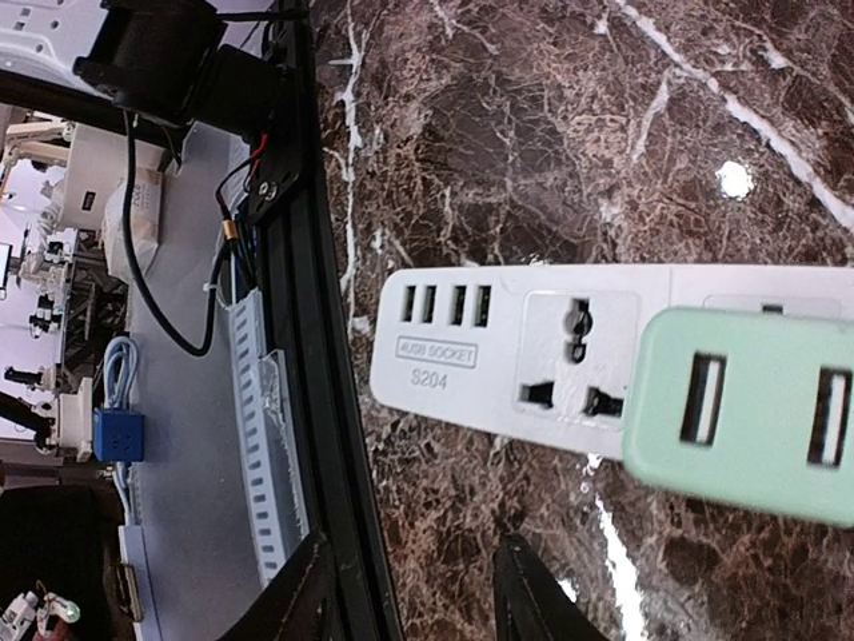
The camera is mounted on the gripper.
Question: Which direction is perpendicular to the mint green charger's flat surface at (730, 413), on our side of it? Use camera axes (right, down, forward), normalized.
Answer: x=-0.66, y=-0.20, z=-0.72

